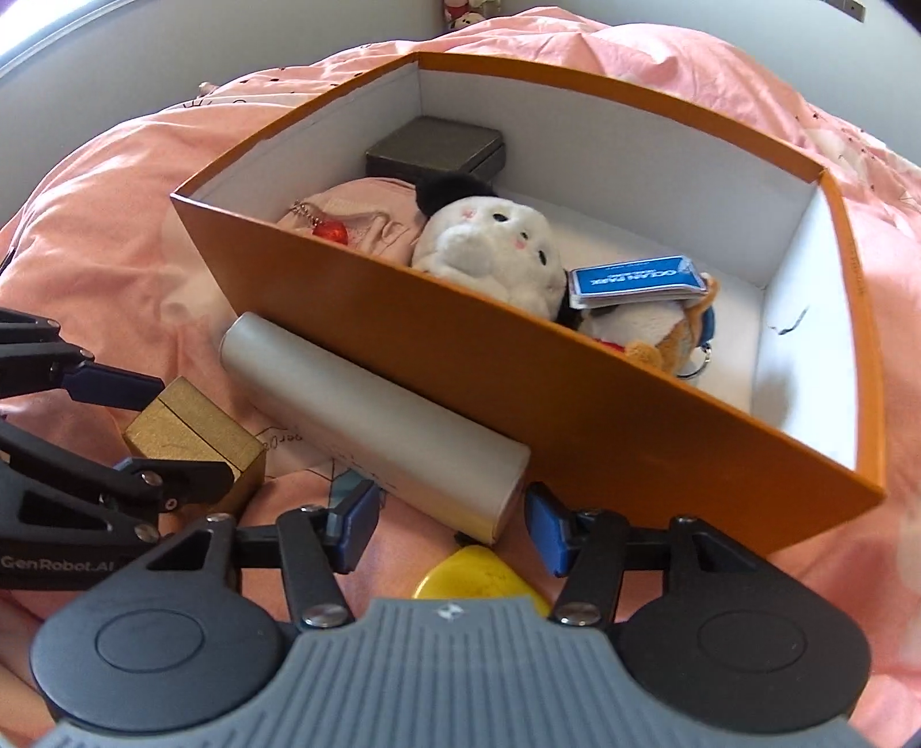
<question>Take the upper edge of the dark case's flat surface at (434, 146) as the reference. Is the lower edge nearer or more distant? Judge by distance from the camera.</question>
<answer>Nearer.</answer>
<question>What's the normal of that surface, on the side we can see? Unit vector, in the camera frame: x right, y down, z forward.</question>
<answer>x=-0.02, y=-0.53, z=-0.85</answer>
